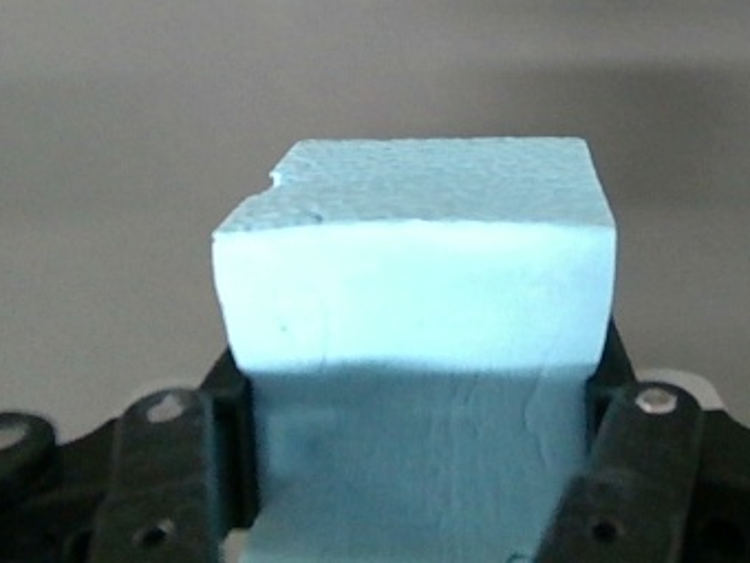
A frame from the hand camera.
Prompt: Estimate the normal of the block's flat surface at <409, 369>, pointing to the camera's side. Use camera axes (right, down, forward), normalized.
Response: x=-0.14, y=0.39, z=-0.91

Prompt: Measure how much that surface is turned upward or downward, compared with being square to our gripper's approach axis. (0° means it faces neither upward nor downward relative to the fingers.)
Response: 2° down

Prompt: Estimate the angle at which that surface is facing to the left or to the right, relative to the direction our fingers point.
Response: 1° left

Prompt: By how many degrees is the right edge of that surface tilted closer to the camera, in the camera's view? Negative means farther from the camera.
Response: 6

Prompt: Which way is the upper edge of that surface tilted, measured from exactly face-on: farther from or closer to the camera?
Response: Closer

